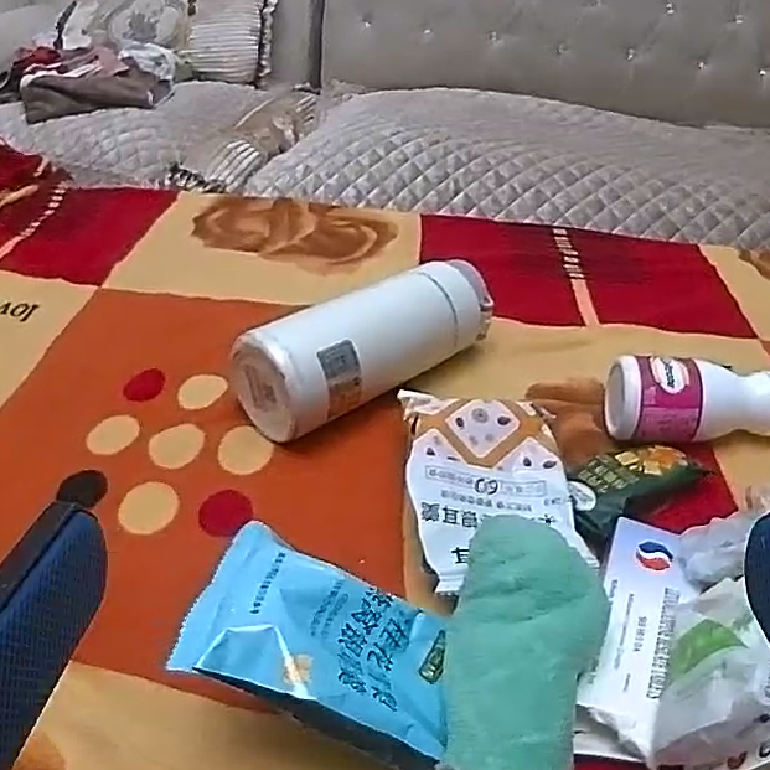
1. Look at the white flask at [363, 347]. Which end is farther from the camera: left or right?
The right end.
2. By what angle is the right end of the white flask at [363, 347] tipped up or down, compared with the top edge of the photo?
26 deg up.
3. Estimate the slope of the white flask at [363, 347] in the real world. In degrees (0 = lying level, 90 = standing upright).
1 deg.
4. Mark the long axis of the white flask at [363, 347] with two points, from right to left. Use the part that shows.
[487, 288] and [239, 406]
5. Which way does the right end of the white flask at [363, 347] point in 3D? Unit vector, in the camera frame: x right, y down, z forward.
(0.72, -0.38, 0.58)
